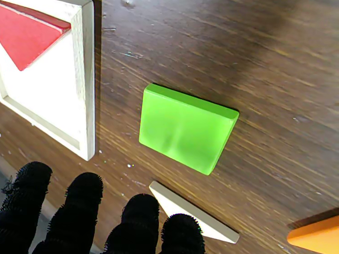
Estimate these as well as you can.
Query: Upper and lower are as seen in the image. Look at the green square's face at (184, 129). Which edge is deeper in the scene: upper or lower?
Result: lower
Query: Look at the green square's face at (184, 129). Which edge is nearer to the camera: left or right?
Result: right
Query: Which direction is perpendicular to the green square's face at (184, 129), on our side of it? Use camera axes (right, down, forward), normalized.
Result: [-0.46, 0.58, -0.67]
